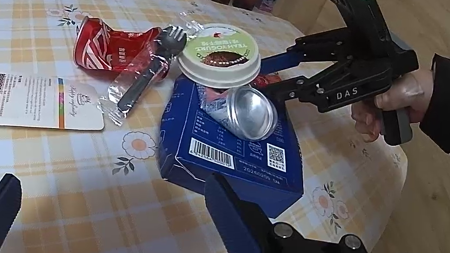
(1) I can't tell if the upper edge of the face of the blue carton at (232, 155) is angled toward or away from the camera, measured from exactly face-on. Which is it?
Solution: Away from the camera.
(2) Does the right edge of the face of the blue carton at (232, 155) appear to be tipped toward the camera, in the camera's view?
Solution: No.
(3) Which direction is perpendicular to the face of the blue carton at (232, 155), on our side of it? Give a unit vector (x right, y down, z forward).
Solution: (0.48, -0.70, -0.54)
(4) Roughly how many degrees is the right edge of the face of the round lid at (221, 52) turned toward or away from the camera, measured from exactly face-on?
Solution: Away from the camera by 7 degrees.
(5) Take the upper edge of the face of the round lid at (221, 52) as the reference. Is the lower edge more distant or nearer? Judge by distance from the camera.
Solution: Nearer.
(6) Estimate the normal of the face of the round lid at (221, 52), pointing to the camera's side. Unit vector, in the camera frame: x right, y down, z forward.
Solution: (0.12, -0.57, -0.81)
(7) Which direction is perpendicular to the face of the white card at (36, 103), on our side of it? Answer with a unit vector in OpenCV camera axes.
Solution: (0.49, -0.64, -0.59)
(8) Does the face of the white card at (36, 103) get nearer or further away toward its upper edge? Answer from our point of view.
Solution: Further away.
